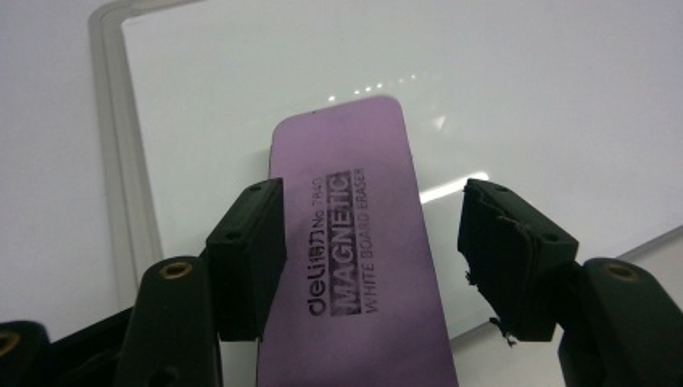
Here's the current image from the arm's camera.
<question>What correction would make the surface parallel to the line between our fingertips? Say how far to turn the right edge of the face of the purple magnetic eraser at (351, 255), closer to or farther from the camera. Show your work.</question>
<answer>Normal (right, down, forward): (-0.13, -0.54, -0.83)
Line between the fingertips: (1.00, 0.00, 0.00)
Result: Turn it 7° farther from the camera</answer>
